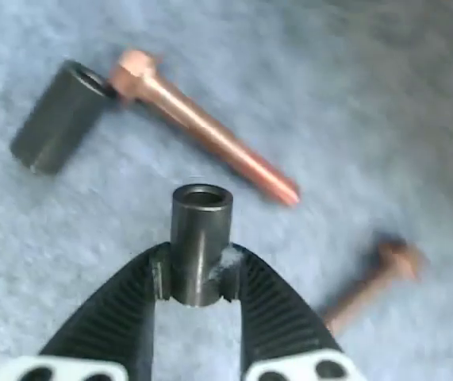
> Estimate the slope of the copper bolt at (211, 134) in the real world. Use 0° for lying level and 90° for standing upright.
1°
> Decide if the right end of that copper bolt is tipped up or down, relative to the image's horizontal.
Down
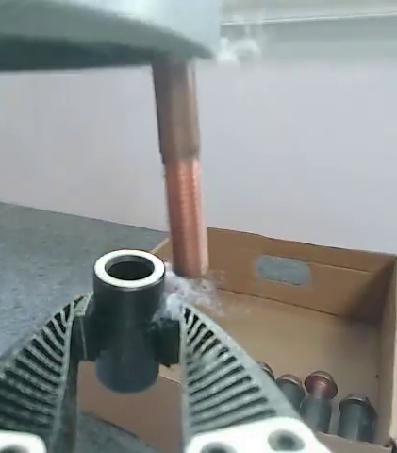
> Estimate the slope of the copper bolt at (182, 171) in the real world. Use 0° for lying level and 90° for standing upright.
79°
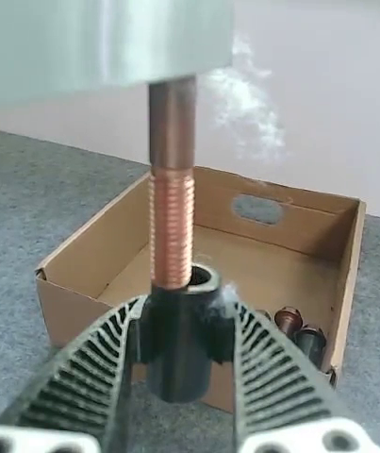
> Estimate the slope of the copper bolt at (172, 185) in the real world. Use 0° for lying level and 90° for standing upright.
87°
